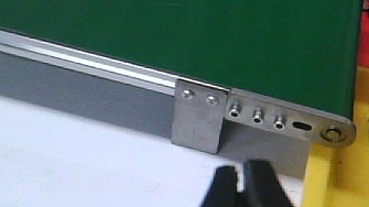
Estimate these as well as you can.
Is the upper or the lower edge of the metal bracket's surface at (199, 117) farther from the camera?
Lower
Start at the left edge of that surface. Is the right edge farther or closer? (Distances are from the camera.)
Closer
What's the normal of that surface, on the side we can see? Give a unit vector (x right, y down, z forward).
x=-0.28, y=0.74, z=-0.61
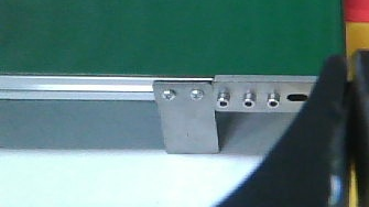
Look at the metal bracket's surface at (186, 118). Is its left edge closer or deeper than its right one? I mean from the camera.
Deeper
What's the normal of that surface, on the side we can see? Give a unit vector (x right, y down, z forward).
x=-0.17, y=0.78, z=-0.60
